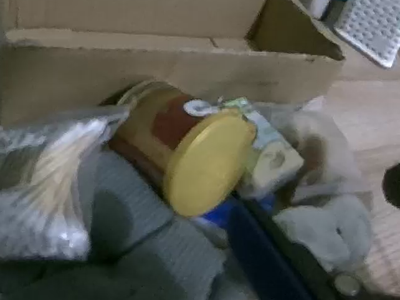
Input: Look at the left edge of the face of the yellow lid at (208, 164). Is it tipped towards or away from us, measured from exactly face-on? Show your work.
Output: Normal (right, down, forward): (0.68, 0.42, -0.60)
Result: Towards us.
